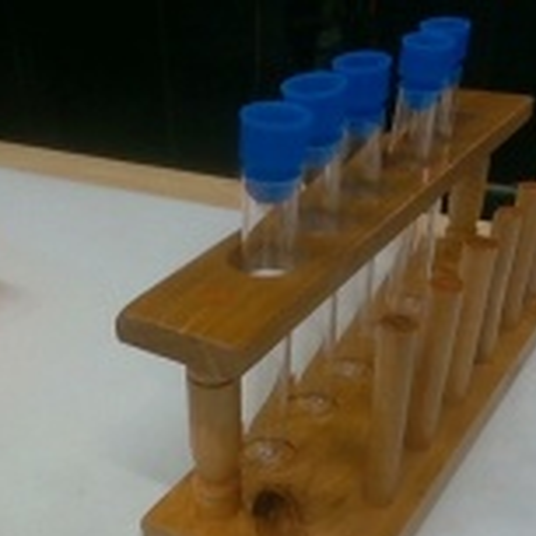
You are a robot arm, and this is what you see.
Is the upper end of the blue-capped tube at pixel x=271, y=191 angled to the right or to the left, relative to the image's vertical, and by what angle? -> 3 deg right.
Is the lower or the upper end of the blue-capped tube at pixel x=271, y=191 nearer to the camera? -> Upper.
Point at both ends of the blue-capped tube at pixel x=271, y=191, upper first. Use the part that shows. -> x=275, y=103 and x=267, y=275
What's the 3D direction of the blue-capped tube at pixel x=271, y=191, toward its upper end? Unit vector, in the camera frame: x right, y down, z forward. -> (0.04, -0.87, -0.49)
